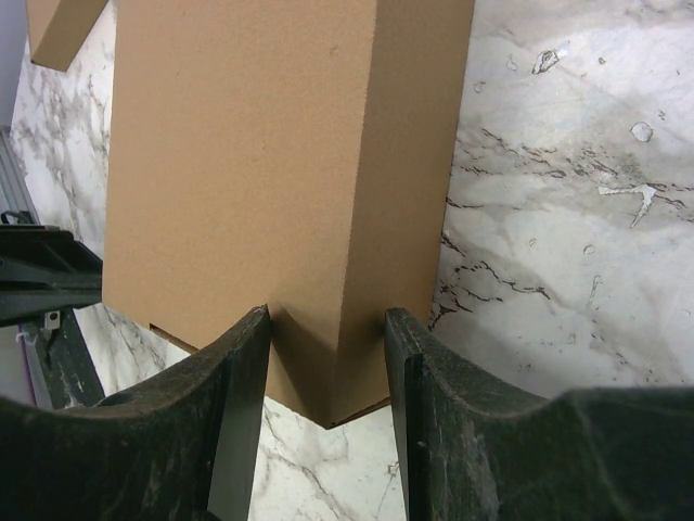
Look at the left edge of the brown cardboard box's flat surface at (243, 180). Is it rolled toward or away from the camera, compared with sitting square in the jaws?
Away from the camera.

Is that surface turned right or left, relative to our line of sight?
Left.

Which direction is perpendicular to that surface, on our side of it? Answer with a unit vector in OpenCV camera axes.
(-0.62, 0.00, -0.79)

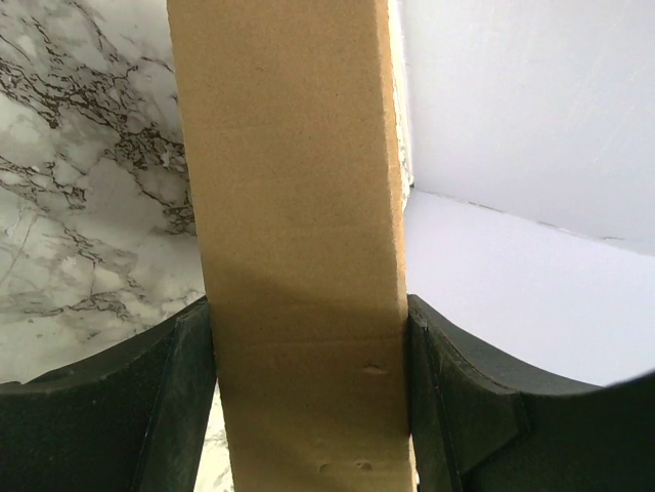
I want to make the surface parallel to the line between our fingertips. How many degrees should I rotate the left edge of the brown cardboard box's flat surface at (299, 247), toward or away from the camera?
Turn it 6° toward the camera.

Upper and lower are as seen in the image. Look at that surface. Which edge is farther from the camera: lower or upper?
The lower edge.

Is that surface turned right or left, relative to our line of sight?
Left.

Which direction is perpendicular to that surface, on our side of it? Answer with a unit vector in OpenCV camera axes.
(-0.10, 0.15, -0.98)

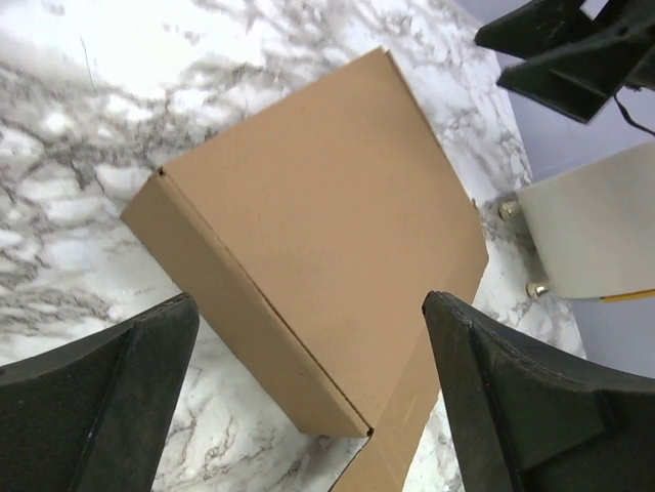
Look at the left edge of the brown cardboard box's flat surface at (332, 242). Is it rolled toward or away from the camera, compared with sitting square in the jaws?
Toward the camera.

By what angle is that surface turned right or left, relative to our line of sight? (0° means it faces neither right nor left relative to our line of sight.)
44° right.

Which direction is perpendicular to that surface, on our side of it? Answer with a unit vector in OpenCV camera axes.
(0.66, -0.26, -0.70)

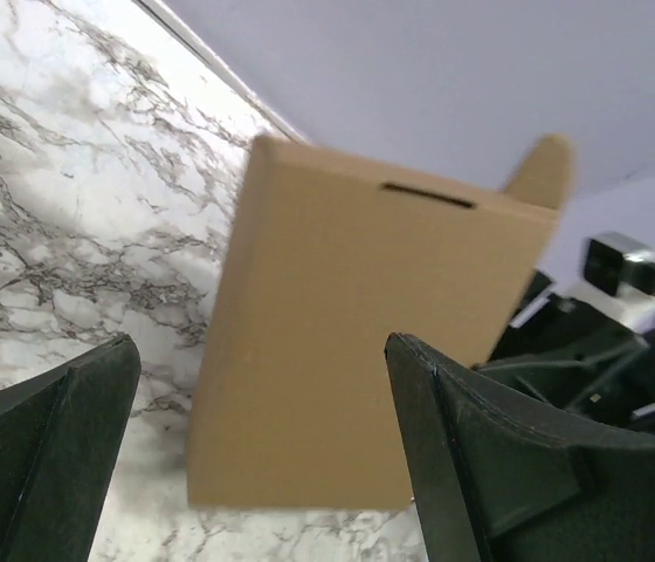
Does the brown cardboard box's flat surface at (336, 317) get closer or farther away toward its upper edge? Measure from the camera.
Closer.

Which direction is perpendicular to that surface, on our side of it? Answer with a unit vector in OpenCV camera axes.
(0.29, 0.43, -0.86)

